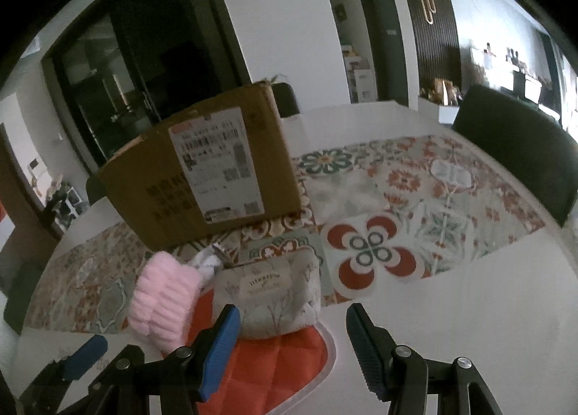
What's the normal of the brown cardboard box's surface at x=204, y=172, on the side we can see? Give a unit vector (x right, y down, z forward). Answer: x=0.09, y=0.60, z=-0.80
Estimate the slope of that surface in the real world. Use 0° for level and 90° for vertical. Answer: 90 degrees
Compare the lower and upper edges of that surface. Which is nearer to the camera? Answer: upper
